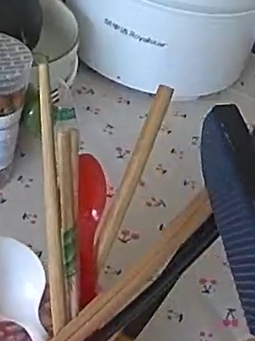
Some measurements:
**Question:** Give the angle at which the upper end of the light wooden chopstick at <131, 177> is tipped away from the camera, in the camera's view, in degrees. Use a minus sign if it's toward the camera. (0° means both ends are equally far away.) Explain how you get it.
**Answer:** Ends: upper <167, 86>; lower <92, 267>
Axis, lower to upper (right, down, forward): [0.37, -0.93, 0.00]
Result: -1

